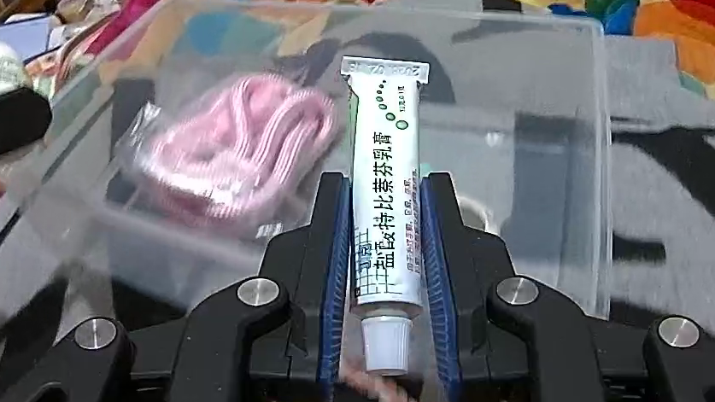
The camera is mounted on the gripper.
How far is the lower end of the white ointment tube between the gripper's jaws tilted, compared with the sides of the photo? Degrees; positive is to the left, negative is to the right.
-1
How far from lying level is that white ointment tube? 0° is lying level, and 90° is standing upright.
13 deg
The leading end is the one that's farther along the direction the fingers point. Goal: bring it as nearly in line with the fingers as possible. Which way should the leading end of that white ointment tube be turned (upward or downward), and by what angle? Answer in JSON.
{"turn": "down", "degrees": 33}
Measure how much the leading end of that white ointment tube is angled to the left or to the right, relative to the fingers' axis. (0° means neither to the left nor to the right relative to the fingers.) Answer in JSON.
{"direction": "left", "degrees": 1}
